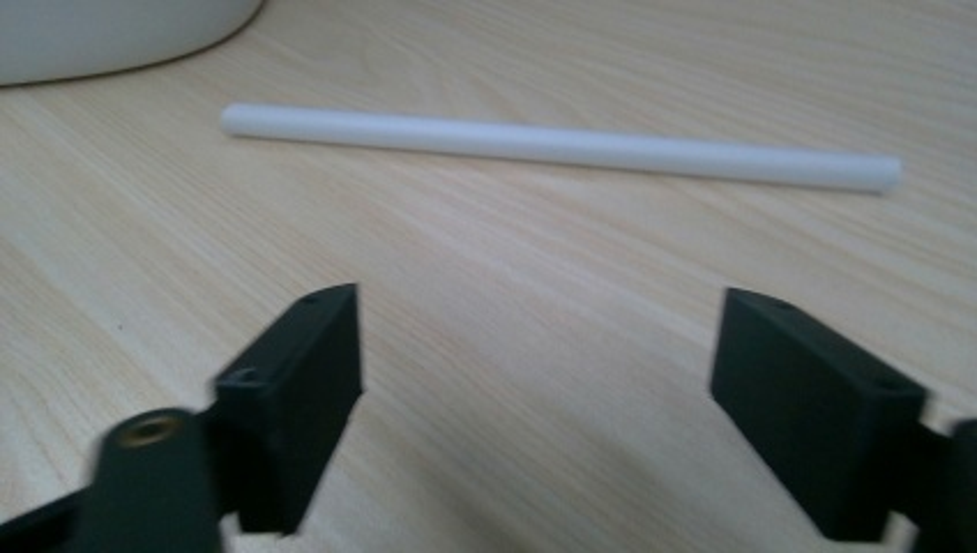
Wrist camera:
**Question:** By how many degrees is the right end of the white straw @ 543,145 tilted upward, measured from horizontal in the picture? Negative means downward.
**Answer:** -5

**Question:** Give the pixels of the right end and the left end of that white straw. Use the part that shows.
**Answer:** 900,177 and 221,118

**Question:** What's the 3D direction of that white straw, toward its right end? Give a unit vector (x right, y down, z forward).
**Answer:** [0.99, 0.11, -0.07]

